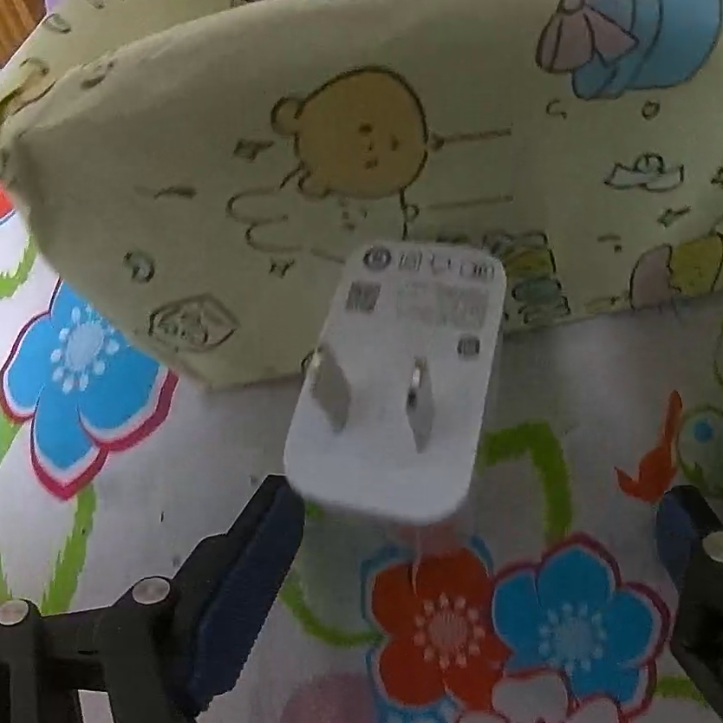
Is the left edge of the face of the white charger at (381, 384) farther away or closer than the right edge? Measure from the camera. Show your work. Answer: Normal (right, down, forward): x=-0.19, y=-0.44, z=-0.88
Result: farther away
